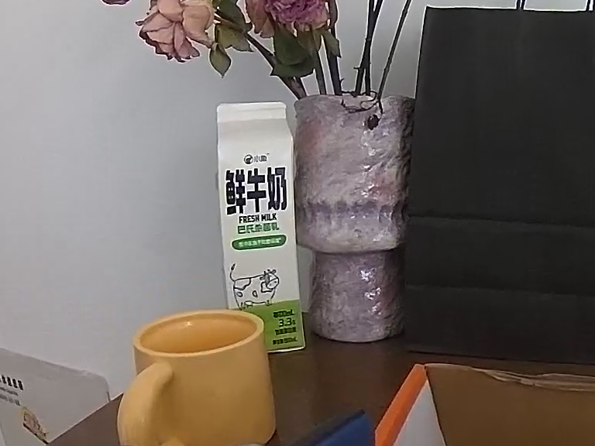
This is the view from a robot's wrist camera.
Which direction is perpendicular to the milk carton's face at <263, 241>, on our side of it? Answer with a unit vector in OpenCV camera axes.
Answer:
(0.19, 0.11, -0.98)
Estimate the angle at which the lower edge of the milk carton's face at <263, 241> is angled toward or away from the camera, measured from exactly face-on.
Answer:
away from the camera by 8°
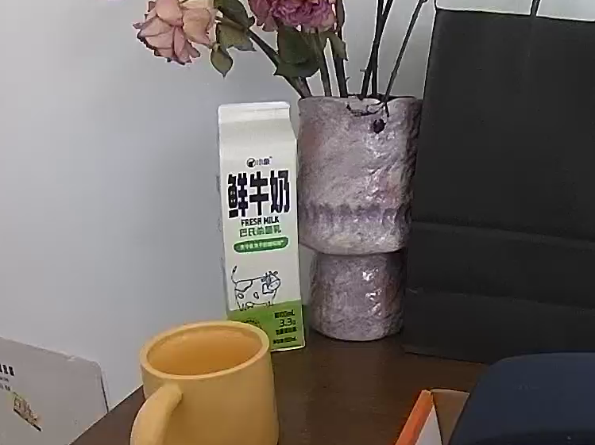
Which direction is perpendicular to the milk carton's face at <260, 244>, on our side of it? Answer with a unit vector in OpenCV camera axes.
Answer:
(0.20, 0.18, -0.96)
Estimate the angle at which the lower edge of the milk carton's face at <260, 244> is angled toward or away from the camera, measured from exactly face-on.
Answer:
away from the camera by 12°
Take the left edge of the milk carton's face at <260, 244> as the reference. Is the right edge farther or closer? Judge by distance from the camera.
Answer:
farther
